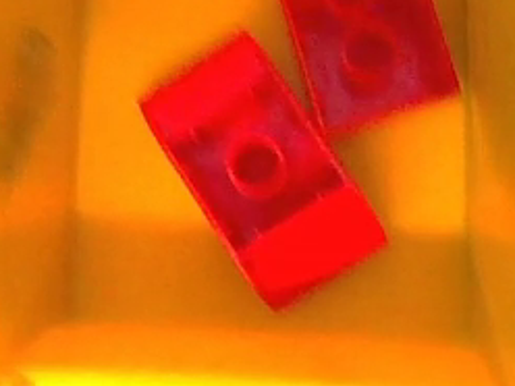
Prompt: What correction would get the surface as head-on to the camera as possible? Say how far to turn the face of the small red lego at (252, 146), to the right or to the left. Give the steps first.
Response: Normal (right, down, forward): x=-0.14, y=-0.04, z=-0.99
Result: turn it 8° right

